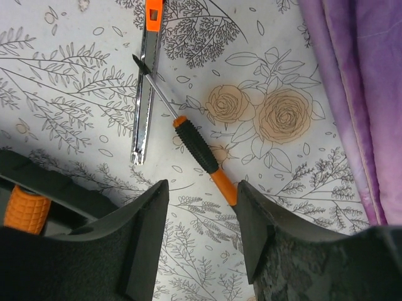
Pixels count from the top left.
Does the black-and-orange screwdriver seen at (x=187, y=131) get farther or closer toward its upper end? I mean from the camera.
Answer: Closer.
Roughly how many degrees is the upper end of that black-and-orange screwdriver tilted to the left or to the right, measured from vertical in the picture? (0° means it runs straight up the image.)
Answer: 35° left.
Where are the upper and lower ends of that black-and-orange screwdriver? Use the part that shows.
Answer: (x=133, y=54) and (x=237, y=203)
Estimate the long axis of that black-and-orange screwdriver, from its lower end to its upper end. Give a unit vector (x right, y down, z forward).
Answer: [-0.56, -0.80, -0.23]
